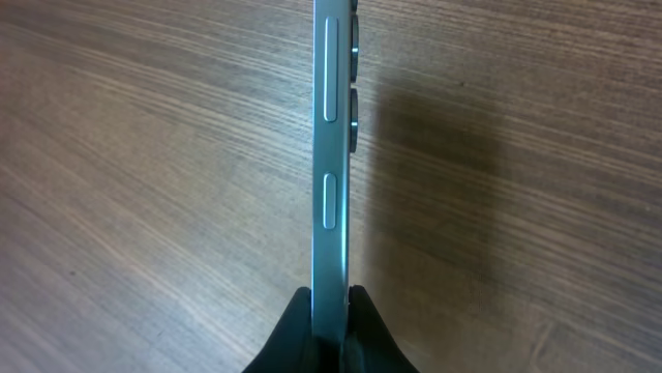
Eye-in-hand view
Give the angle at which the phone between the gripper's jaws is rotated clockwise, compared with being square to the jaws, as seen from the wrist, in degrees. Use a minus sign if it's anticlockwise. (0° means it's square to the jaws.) 0
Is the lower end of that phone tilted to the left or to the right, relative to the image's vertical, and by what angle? Left by 1 degree.
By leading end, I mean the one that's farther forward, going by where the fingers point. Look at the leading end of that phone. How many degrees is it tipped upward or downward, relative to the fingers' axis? Up by 64 degrees.
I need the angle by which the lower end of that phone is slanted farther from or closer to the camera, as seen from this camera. Closer by 2 degrees.
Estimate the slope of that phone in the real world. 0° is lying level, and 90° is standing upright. 4 degrees.
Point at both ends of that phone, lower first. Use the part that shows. x=329, y=345 and x=334, y=0
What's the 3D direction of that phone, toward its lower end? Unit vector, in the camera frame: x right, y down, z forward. [-0.01, 1.00, 0.00]
